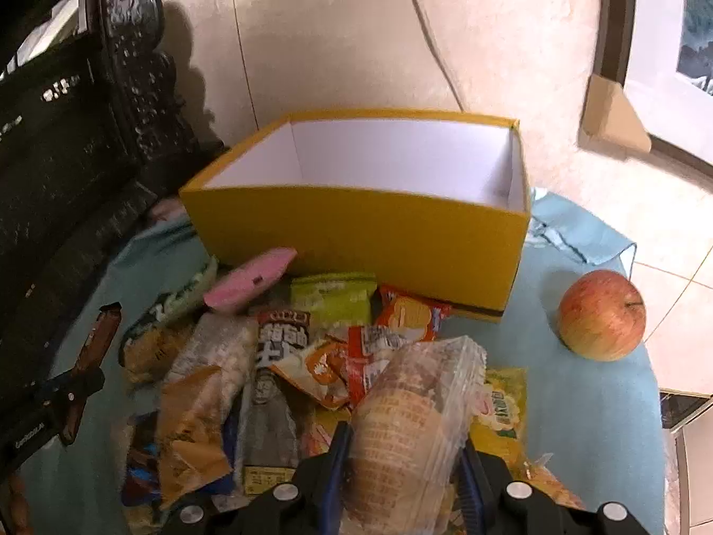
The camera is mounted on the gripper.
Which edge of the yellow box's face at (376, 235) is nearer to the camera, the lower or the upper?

the upper edge

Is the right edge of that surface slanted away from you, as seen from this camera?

no

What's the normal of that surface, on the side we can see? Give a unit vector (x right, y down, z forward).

[-0.35, 0.68, -0.65]

